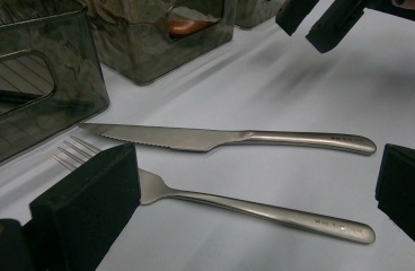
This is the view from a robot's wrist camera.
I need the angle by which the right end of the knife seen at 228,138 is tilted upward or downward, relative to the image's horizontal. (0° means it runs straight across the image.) 1 degree down
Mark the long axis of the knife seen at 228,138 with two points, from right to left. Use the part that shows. 376,141 and 75,134
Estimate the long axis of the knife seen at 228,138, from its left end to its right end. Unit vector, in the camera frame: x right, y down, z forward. (1.00, 0.03, 0.03)
